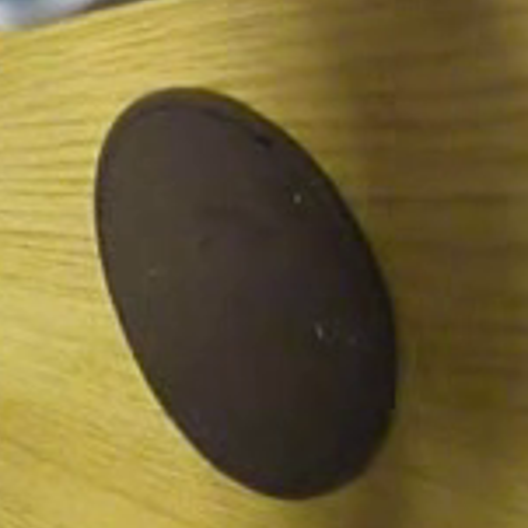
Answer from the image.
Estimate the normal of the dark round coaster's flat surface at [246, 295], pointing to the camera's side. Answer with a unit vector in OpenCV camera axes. (-0.68, 0.35, -0.64)
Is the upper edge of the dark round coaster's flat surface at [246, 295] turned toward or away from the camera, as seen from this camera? toward
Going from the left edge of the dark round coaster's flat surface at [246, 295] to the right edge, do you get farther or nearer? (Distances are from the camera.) nearer
